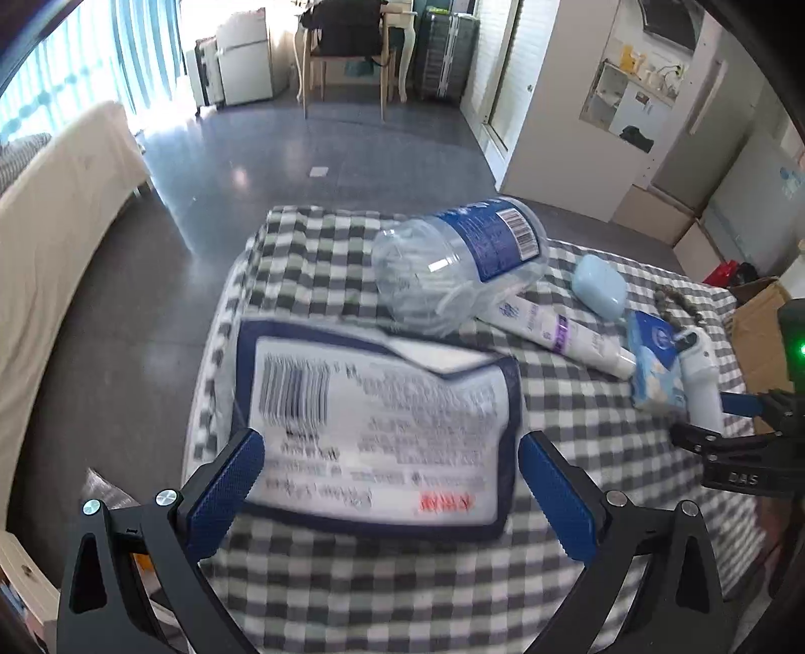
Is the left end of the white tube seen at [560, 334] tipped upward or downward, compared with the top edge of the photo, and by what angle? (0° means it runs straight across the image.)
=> Up by 24°
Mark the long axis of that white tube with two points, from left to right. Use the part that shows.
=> [482, 302] and [634, 369]
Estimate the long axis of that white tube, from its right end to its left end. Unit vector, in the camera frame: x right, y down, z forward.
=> [-0.89, -0.36, 0.29]
